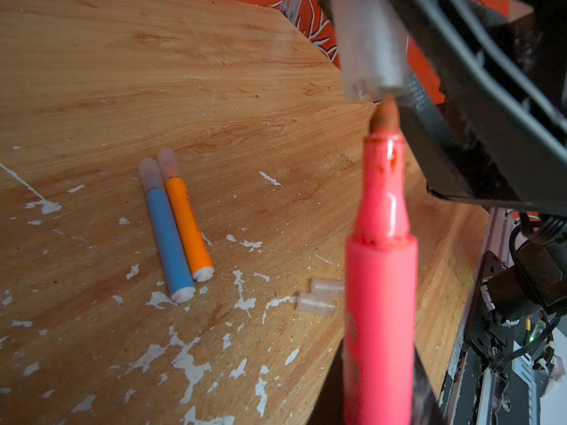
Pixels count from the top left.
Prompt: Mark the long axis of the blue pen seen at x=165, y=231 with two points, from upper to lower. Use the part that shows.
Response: x=145, y=158 and x=185, y=301

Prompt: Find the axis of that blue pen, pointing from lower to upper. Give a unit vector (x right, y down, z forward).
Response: x=-0.39, y=-0.79, z=0.48

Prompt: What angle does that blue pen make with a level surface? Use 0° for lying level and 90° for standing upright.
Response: 1°.

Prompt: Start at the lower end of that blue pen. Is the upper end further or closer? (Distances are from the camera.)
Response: Further.

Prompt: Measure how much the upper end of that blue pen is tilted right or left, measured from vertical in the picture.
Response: Left by 16°.

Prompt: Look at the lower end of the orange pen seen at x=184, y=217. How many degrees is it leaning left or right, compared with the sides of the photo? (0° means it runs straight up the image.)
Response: Right by 17°.

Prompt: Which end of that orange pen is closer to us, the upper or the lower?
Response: The lower end.

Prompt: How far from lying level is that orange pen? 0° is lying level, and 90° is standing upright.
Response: 1°.

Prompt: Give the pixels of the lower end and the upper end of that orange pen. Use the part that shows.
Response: x=204, y=281 and x=163, y=149

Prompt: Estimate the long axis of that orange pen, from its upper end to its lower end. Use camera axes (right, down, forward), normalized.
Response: x=0.38, y=0.79, z=-0.48

